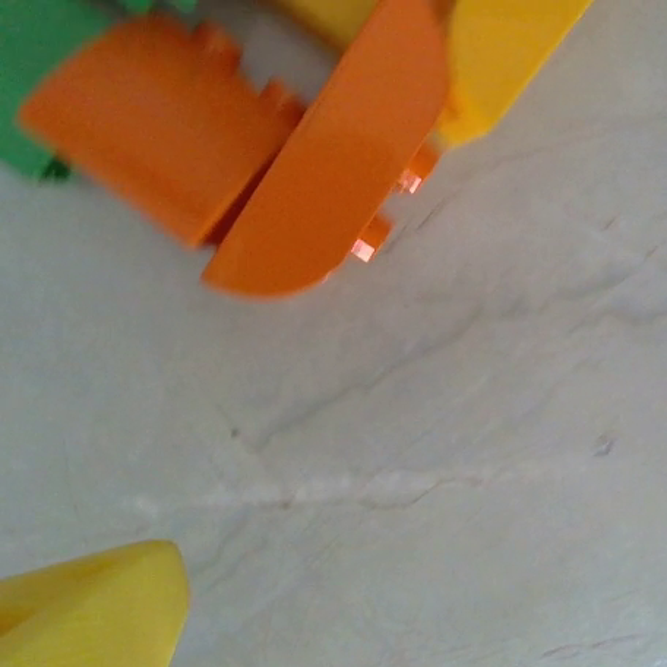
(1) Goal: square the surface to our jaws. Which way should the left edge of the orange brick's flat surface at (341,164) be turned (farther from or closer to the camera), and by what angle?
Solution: turn it farther from the camera by 14°
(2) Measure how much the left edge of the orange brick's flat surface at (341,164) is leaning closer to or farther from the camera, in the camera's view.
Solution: closer by 3°
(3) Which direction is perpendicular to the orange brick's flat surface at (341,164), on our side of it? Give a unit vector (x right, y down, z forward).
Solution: (0.04, 0.22, -0.98)
